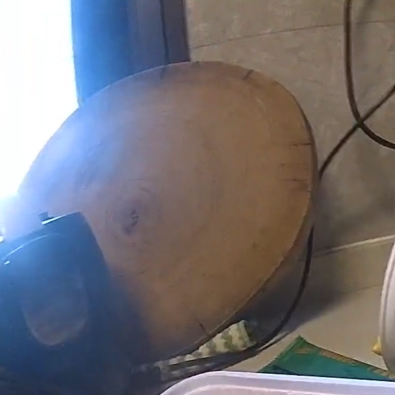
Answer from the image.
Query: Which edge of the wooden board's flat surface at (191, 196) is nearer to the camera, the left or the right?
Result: The right edge
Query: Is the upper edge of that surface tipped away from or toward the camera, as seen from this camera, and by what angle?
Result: 15 deg away from the camera
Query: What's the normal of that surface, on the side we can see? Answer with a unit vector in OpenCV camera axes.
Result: [-0.36, -0.24, -0.90]
